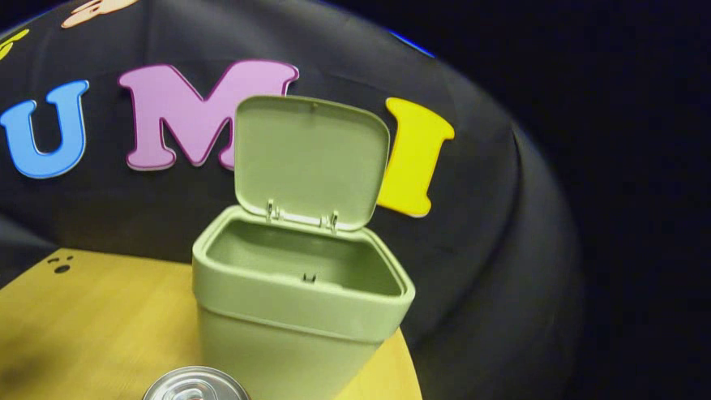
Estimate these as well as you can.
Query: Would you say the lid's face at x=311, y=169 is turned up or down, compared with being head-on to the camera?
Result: down
